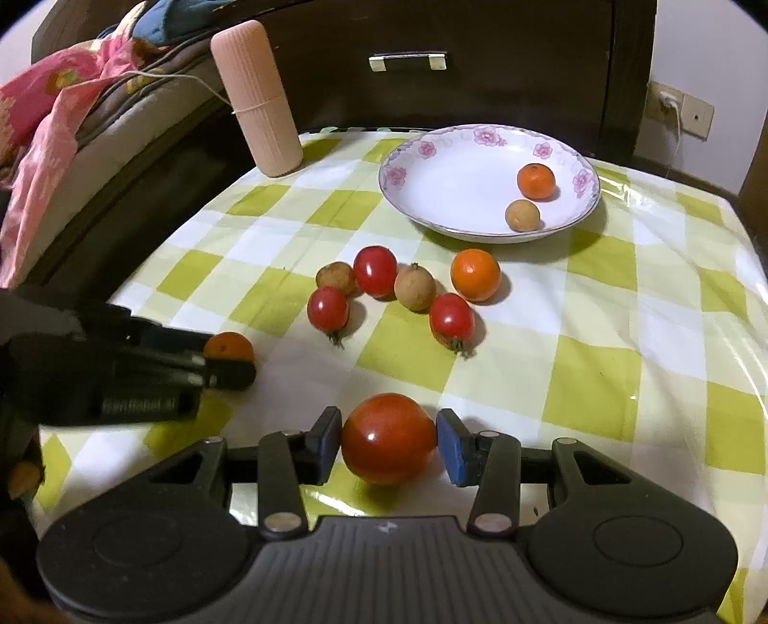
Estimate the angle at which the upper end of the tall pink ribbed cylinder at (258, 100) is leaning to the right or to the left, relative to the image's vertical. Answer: 19 deg left
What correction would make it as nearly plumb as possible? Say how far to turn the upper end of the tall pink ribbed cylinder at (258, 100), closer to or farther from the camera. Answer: Turn it 1 deg closer to the camera
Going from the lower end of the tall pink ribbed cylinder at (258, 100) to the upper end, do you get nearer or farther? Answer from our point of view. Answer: Nearer
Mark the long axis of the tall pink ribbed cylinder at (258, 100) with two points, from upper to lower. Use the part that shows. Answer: (233, 26) and (285, 175)
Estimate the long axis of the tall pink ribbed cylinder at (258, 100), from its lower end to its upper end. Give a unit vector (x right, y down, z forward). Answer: (-0.16, -0.63, -0.76)
